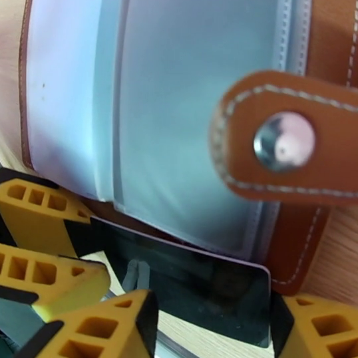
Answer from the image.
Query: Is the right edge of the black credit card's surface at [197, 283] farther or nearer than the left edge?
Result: nearer
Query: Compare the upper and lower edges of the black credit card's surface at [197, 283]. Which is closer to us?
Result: the upper edge
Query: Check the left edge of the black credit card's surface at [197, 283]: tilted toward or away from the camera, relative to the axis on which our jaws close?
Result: away from the camera
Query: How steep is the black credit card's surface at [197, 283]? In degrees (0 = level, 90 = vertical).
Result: 7°
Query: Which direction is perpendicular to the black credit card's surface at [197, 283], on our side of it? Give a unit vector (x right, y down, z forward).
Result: [-0.57, 0.41, -0.71]
